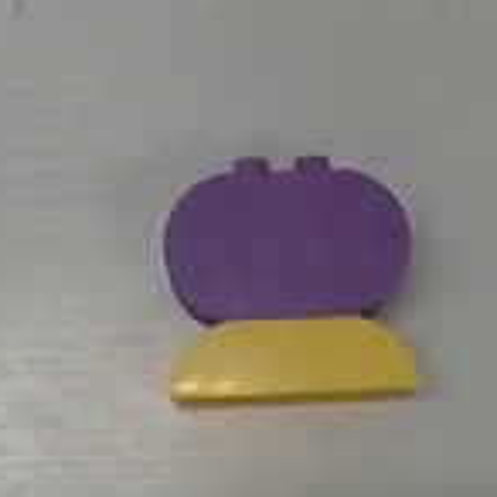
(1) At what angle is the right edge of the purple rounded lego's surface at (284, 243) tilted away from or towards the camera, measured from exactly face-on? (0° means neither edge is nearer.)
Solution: 0°
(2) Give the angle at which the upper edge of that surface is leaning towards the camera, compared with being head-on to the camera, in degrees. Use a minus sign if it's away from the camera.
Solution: -10
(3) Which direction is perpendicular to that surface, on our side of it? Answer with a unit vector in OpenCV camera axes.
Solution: [-0.02, -0.17, -0.99]
